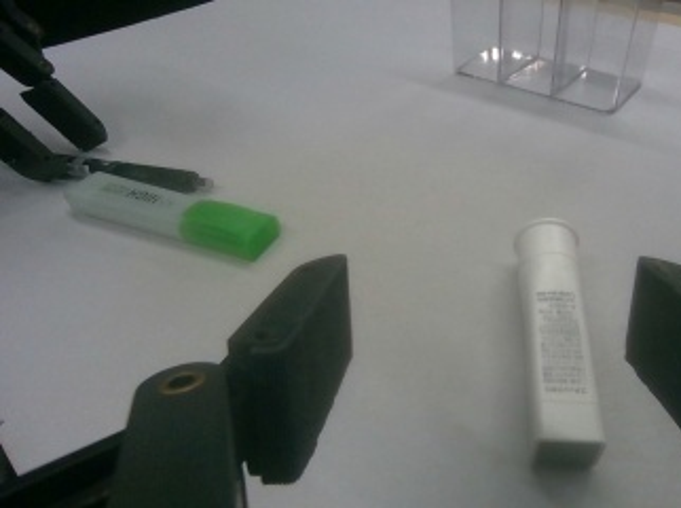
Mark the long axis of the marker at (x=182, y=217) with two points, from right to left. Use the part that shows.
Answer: (x=276, y=241) and (x=67, y=188)
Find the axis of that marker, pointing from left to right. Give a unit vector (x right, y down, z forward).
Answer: [0.85, 0.22, -0.48]
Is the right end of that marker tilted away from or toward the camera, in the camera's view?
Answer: toward
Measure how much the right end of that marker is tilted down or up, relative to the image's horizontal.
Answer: down by 14 degrees
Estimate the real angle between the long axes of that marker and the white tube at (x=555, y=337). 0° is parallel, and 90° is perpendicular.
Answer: 72 degrees
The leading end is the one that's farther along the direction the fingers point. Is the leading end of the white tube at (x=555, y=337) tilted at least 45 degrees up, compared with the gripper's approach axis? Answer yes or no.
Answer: no
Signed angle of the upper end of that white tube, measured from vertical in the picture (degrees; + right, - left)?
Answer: -7
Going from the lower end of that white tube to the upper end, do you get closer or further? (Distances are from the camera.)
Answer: further
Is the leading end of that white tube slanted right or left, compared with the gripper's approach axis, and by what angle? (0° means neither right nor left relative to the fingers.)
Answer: right by 3 degrees
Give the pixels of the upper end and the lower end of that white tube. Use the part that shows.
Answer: (x=540, y=220) and (x=572, y=466)
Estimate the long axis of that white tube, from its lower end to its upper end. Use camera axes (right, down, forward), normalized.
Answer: [0.20, -0.73, 0.66]
